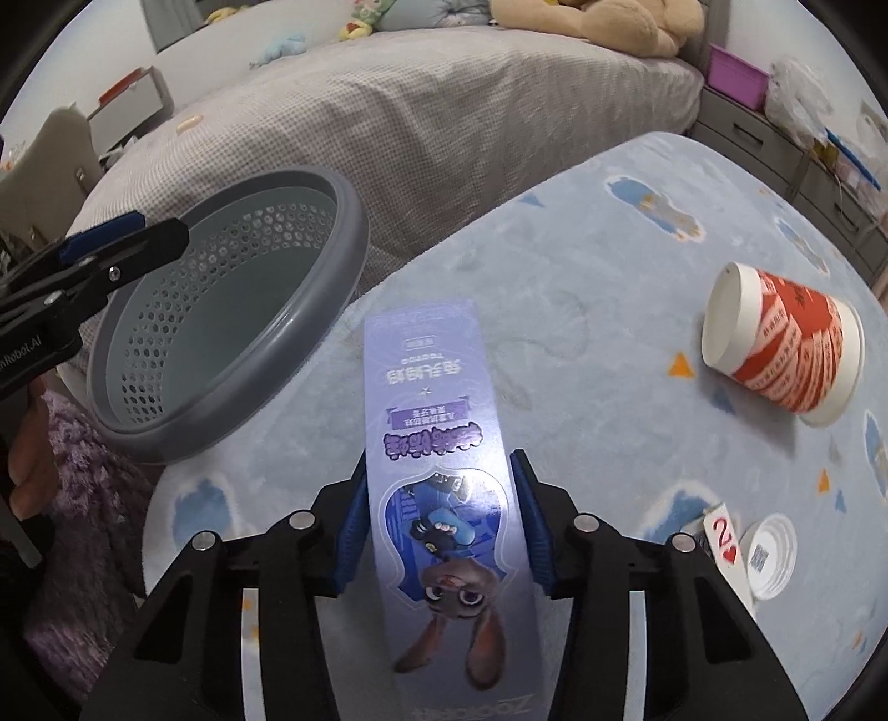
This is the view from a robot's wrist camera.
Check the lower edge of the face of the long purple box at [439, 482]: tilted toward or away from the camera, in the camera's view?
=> toward
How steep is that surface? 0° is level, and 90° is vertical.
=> 1°
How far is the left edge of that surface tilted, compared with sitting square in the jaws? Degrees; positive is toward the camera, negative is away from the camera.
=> -4
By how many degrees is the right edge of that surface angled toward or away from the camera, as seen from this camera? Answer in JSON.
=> {"direction": "toward", "degrees": 5}
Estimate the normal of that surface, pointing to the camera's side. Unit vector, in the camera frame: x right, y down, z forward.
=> [-0.07, -0.51, -0.86]
